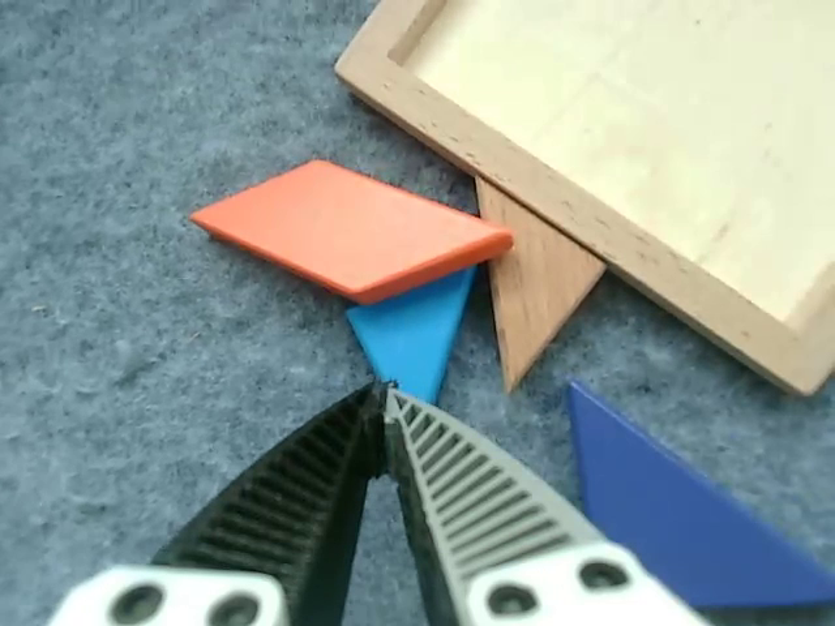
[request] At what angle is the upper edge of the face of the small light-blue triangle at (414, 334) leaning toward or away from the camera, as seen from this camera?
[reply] 2 degrees away
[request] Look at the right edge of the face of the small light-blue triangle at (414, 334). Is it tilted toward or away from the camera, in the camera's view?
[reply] toward
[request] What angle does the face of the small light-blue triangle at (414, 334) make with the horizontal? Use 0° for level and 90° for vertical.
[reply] 2 degrees
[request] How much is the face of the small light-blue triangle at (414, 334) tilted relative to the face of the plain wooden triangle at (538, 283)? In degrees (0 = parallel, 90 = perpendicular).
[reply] 1 degree
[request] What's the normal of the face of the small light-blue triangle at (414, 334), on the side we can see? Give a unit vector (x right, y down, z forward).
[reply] x=-0.18, y=-0.07, z=-0.98
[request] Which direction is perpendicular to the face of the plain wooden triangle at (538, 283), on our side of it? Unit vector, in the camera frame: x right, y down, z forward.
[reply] x=-0.17, y=-0.07, z=-0.98
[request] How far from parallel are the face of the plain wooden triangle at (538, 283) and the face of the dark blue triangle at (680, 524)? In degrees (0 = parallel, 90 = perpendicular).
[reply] 3 degrees
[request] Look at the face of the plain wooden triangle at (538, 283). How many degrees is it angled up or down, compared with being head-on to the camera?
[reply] 7 degrees up
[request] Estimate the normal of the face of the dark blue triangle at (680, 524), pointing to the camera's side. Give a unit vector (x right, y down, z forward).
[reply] x=-0.18, y=-0.12, z=-0.98
